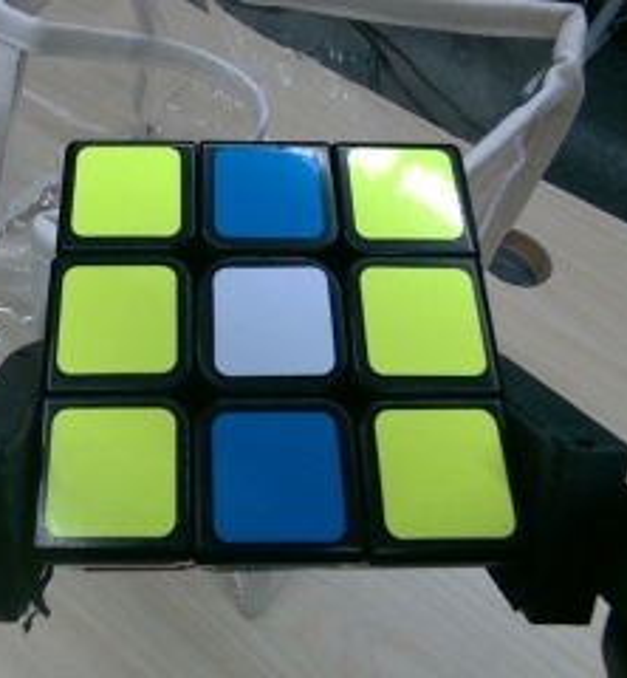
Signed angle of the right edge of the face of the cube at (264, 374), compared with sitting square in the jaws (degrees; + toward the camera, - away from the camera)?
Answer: 1
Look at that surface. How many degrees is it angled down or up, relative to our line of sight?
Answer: 19° up
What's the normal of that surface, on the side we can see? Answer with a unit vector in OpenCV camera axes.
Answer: (0.16, -0.38, -0.91)
